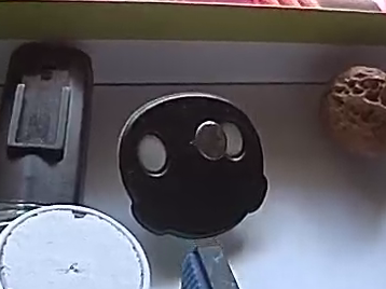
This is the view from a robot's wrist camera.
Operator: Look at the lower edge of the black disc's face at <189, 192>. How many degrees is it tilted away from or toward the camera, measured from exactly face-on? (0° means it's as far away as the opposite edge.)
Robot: 8° toward
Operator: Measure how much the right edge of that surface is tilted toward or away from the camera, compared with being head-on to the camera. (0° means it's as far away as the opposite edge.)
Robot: 28° away
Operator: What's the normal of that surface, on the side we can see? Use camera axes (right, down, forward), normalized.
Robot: [0.47, -0.18, -0.86]
